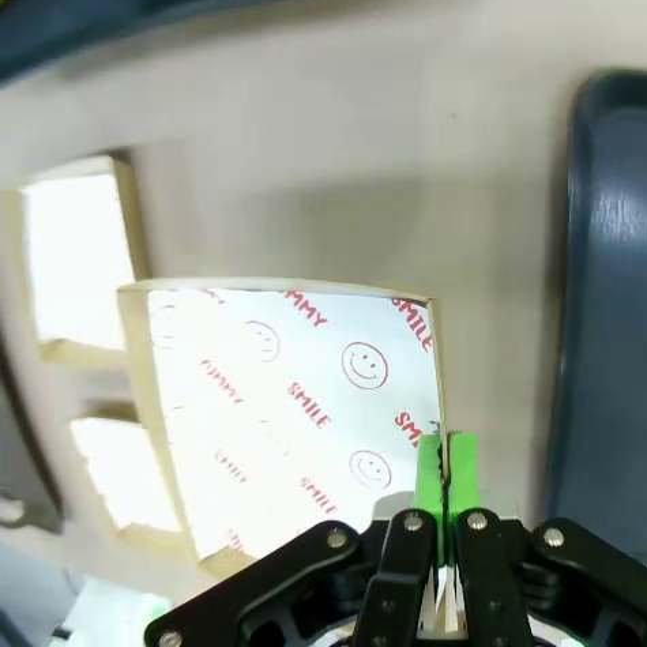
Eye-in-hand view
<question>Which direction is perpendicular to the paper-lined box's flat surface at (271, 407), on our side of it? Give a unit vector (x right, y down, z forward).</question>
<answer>[-0.36, 0.29, -0.89]</answer>
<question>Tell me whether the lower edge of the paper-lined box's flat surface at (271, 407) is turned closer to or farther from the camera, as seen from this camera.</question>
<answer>farther</answer>
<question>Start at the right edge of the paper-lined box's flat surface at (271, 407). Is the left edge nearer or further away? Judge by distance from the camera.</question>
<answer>further away</answer>
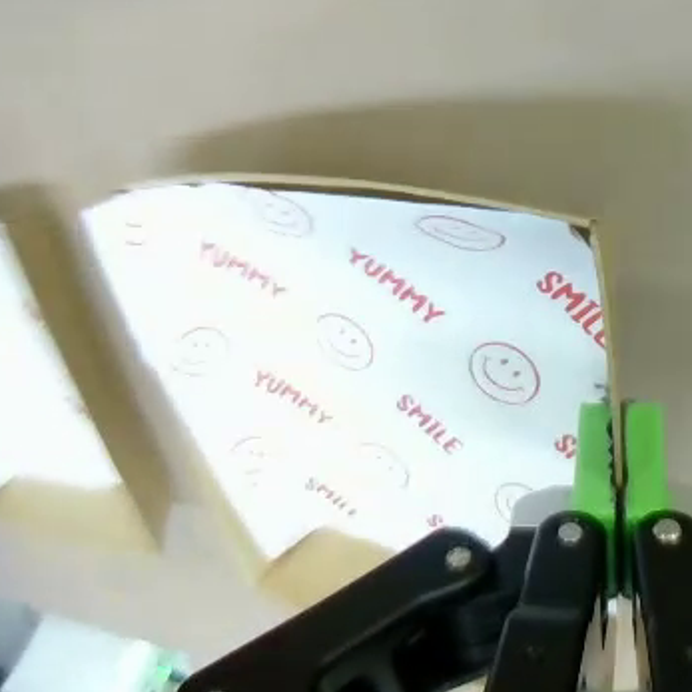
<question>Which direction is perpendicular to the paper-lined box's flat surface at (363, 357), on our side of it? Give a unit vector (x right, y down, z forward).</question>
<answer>[-0.49, 0.59, -0.64]</answer>
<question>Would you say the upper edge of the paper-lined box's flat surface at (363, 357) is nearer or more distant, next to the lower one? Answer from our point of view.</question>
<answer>nearer</answer>
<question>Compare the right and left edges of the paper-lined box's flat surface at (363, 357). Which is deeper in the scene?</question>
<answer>left</answer>
